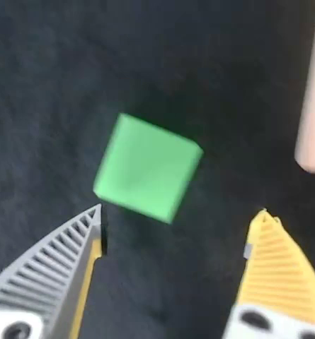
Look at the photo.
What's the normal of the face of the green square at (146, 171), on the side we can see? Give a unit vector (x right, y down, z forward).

[0.10, 0.31, -0.95]

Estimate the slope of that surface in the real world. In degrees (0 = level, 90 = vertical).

4°

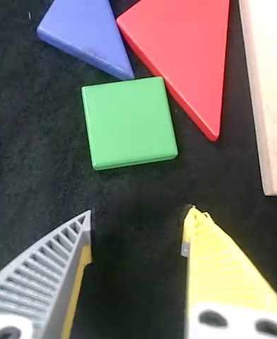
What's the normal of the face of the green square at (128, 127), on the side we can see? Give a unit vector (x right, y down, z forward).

[0.08, -0.11, -0.99]

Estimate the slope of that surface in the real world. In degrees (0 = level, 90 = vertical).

1°

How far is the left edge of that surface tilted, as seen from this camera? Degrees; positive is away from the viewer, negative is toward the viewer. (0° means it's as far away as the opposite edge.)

-3

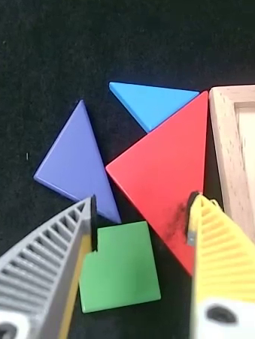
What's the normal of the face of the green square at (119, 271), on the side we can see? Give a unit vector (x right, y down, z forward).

[0.06, -0.22, -0.97]

